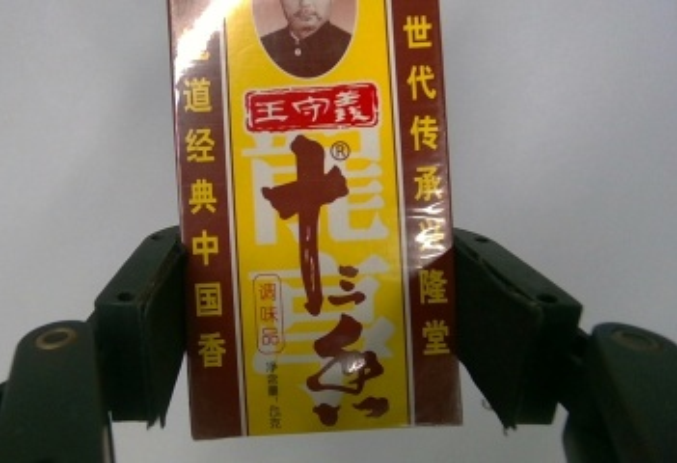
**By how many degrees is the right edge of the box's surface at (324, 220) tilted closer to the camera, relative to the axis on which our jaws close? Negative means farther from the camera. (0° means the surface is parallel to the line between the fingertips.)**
2

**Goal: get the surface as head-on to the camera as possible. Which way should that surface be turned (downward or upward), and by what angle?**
Turn it downward by 2°

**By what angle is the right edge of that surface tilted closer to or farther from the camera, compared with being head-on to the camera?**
Farther from the camera by 5°

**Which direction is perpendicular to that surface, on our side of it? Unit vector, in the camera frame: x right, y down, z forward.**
[0.13, -0.01, -0.99]

